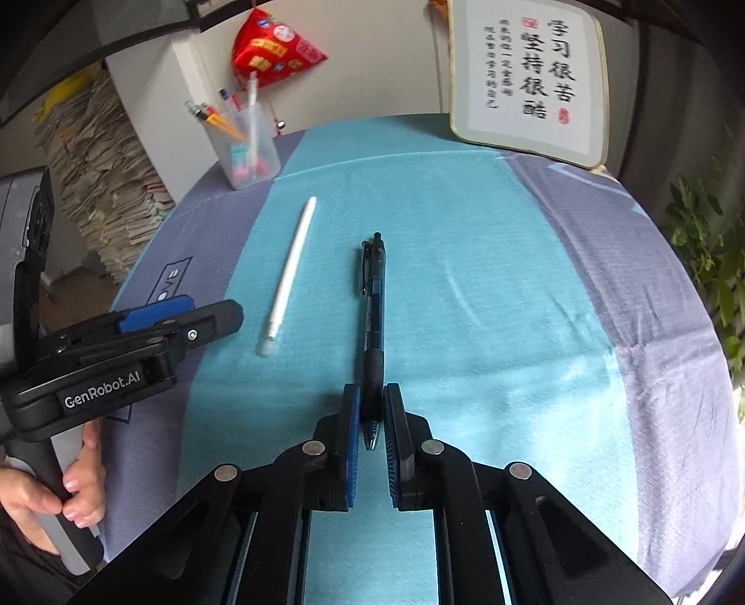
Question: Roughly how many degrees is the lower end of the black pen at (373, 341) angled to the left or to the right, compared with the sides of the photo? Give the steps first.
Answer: Ends: lower (372, 449); upper (374, 232)
Result: 0 degrees

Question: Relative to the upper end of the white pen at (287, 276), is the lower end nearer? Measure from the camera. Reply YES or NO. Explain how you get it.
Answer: Ends: lower (266, 357); upper (313, 196)
Axis, upper to lower (right, down, forward): [-0.03, 0.78, -0.62]
Result: YES

